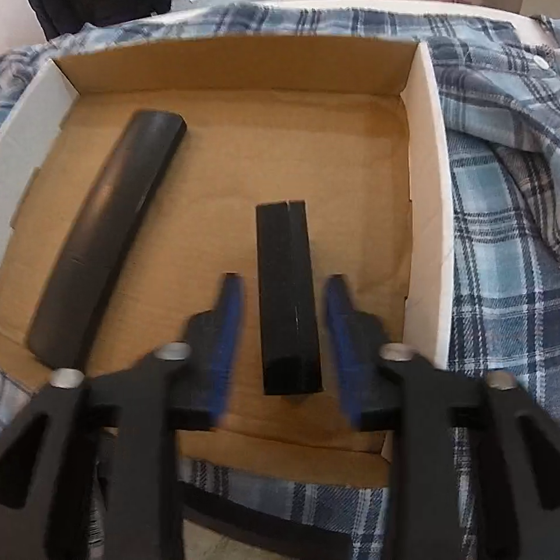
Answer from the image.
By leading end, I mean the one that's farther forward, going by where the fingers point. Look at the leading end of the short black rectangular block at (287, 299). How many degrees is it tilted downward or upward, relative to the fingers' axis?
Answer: 45° upward
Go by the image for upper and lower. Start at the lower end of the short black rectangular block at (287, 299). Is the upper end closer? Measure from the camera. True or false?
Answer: false
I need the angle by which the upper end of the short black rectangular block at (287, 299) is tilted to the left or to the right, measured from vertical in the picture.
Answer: 6° to the left
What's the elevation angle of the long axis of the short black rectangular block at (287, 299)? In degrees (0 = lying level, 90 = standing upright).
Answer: 0°
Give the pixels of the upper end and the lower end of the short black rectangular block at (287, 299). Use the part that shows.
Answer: (277, 202) and (297, 395)
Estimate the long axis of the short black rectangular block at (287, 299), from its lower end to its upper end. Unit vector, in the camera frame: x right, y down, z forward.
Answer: (-0.09, -0.95, 0.28)
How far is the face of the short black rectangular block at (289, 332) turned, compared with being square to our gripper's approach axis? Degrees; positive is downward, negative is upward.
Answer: -44
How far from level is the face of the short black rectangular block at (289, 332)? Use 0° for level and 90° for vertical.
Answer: 1°
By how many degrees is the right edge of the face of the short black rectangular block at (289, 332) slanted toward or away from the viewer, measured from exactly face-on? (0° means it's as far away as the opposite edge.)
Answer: 6° toward the viewer
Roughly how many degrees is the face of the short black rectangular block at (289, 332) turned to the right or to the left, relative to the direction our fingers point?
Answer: 10° to the left
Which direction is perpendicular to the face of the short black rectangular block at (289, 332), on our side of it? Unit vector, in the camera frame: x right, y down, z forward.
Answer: (-0.13, -0.25, -0.96)
